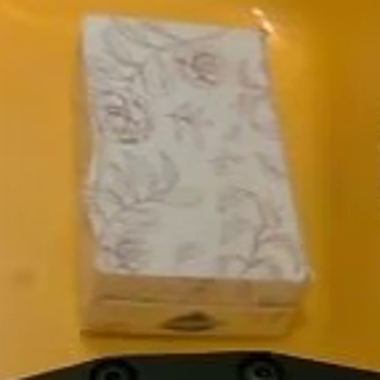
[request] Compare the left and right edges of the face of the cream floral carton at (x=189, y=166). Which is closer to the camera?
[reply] left
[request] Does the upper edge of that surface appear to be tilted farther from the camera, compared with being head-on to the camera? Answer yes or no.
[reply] yes
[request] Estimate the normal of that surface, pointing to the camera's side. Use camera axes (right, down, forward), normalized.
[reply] (0.23, -0.53, -0.82)
